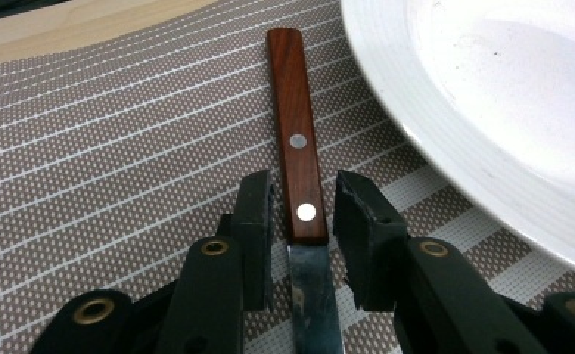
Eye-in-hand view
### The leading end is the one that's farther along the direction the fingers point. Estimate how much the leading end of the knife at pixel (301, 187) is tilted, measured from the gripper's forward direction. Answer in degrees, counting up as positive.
50

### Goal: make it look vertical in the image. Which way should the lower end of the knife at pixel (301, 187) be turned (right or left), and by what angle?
Turn it left by 7 deg

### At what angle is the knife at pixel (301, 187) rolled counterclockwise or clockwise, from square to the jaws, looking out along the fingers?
Counterclockwise by 6 deg

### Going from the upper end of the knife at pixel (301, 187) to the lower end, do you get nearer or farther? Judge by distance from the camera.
Nearer

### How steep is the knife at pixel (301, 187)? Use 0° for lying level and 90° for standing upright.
5 deg

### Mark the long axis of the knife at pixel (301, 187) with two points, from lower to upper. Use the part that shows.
(321, 353) and (282, 27)

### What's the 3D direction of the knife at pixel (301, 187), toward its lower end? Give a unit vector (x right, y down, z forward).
x=0.09, y=0.93, z=-0.36

